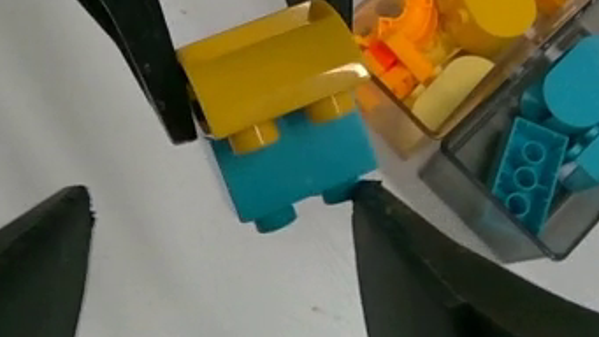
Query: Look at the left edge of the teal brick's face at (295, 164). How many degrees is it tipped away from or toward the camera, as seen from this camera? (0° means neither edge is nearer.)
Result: 14° toward.
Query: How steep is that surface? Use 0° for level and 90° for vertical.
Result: 34°.
